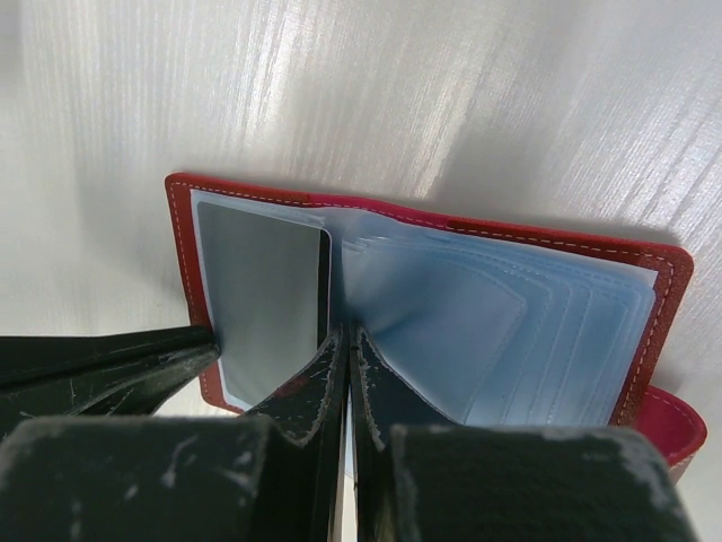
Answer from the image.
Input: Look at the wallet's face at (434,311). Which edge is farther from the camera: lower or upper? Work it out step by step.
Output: Normal (right, down, forward): x=-0.37, y=0.36, z=-0.86
Result: the lower edge
